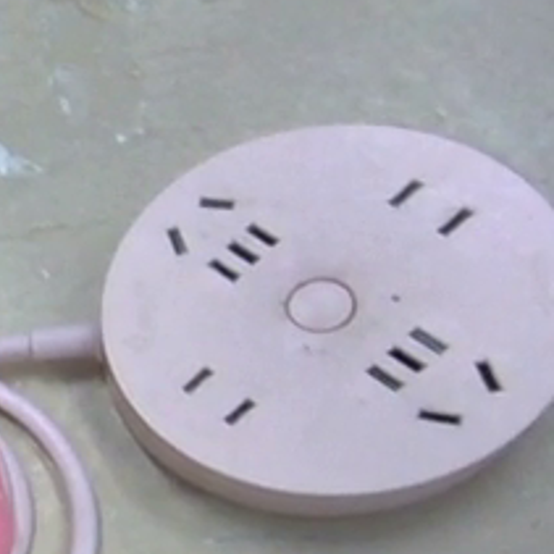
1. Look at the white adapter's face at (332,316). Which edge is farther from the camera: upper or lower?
upper
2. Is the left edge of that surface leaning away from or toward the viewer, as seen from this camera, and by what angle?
5° toward
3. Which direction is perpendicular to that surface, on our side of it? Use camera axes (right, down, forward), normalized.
x=0.05, y=-0.33, z=-0.94
